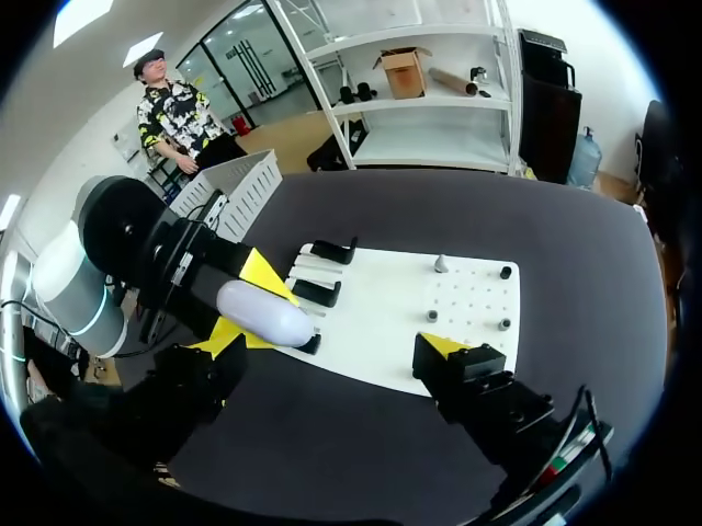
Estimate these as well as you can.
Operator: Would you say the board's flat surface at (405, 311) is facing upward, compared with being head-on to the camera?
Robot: yes
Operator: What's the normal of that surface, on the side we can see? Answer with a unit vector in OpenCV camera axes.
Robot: x=-0.29, y=-0.53, z=-0.79
